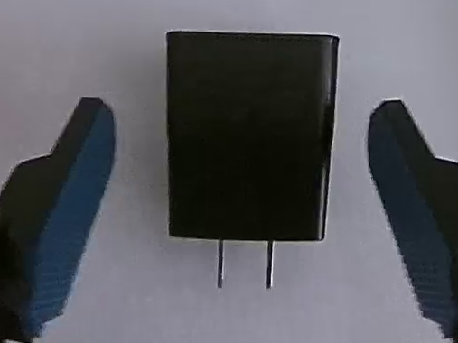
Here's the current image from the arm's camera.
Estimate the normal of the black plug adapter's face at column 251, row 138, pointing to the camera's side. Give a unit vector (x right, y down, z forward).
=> (-0.04, 0.17, -0.98)
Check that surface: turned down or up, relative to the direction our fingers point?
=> up
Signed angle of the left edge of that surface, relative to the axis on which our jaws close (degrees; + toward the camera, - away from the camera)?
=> -2
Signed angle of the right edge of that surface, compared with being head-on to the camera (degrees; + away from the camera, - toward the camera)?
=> 0
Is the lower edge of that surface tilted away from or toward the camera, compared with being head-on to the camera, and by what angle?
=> 7 deg away
